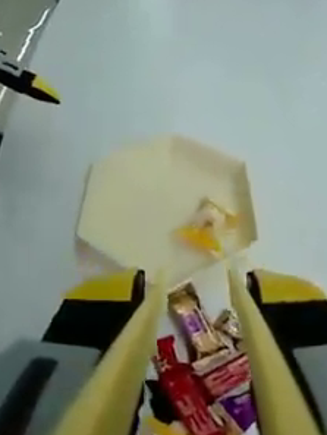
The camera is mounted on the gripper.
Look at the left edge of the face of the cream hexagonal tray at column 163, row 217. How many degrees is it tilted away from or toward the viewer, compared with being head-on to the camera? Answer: away by 1°
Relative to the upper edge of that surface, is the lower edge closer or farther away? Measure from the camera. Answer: closer
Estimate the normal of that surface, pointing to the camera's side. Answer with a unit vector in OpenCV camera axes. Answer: [-0.02, -0.53, -0.85]
